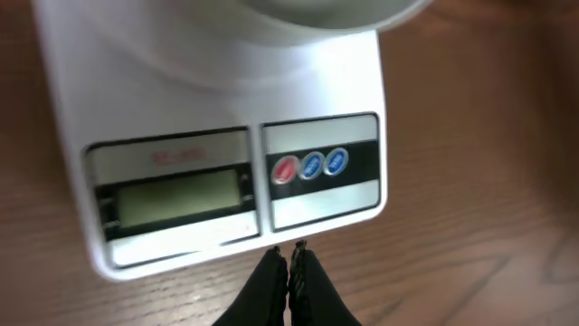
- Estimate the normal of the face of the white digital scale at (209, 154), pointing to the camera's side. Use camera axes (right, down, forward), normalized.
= (0.36, 0.13, -0.92)
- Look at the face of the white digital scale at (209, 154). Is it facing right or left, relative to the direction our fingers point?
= right
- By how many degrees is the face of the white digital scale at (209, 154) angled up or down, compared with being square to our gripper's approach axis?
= up by 18 deg
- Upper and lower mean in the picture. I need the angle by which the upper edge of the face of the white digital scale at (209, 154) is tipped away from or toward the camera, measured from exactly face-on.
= toward the camera by 6 deg
